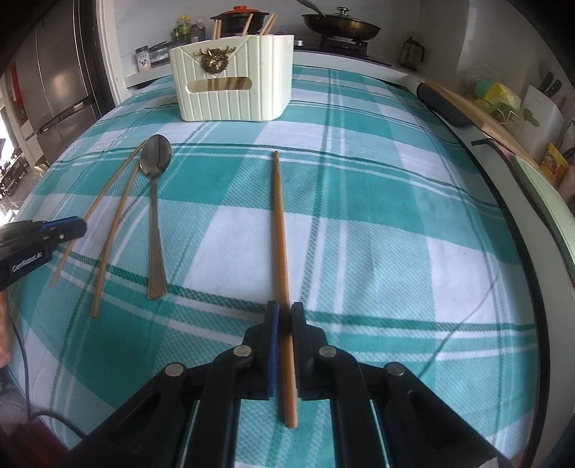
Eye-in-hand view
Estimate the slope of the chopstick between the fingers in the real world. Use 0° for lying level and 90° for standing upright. 1 deg
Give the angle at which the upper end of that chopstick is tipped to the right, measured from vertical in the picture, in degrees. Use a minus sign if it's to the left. -3
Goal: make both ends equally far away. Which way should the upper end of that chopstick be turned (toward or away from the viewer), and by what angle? turn it 36 deg toward the viewer
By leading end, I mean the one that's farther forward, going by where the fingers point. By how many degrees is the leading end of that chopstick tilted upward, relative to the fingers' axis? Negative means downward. 42
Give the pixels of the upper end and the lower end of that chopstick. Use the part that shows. (275, 150) and (292, 428)
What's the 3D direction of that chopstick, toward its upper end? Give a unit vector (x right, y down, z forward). x=-0.07, y=-0.79, z=0.61
